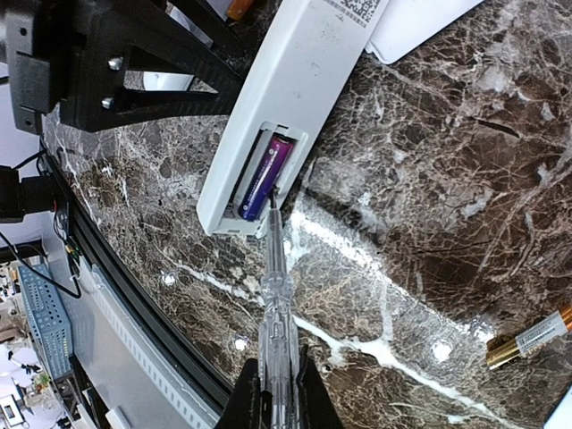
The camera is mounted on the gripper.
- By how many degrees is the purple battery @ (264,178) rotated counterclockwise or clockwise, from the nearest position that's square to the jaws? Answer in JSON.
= {"direction": "CW", "degrees": 25}
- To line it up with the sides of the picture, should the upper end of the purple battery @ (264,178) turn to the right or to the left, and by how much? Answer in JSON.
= {"turn": "left", "degrees": 25}
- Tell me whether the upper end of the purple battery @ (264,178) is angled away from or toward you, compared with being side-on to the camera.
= Toward
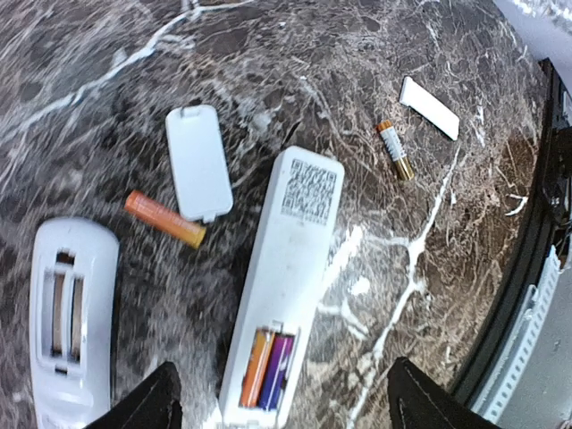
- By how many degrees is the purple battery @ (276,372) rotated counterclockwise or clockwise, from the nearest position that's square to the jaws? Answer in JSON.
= {"direction": "CW", "degrees": 16}
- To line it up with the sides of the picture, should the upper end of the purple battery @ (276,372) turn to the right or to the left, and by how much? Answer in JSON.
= {"turn": "left", "degrees": 15}
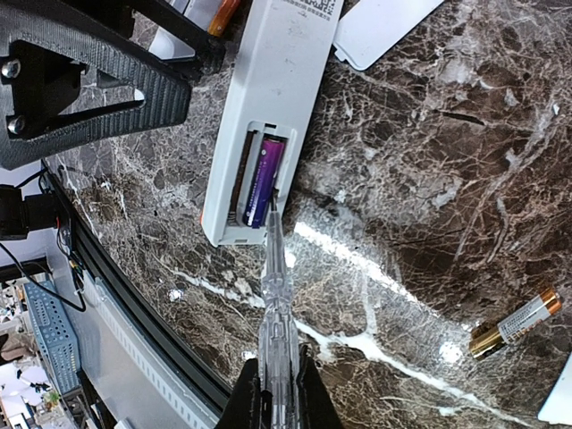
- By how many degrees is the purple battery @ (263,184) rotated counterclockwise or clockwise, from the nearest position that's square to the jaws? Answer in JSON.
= {"direction": "CW", "degrees": 16}
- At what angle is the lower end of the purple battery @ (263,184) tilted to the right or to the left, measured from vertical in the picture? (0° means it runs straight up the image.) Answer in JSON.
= {"direction": "left", "degrees": 15}
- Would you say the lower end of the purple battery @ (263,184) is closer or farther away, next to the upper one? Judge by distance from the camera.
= Farther away
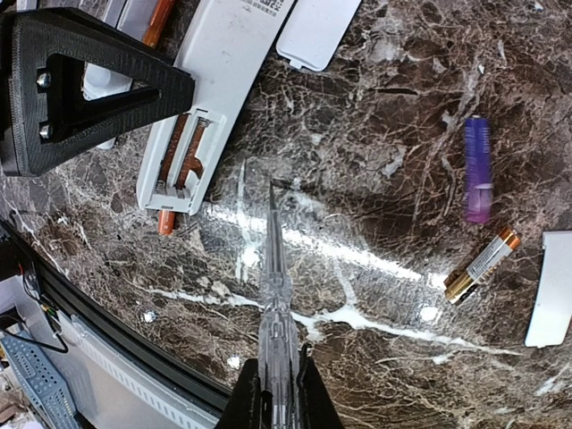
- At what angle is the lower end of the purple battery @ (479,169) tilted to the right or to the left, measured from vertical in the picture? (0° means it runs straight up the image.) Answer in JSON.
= {"direction": "right", "degrees": 1}
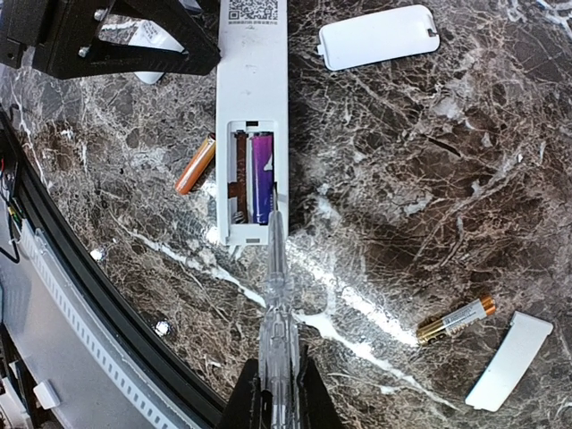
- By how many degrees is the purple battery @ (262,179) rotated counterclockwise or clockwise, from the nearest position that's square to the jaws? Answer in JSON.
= {"direction": "CW", "degrees": 1}
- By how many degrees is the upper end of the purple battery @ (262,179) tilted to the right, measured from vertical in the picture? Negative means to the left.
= 1
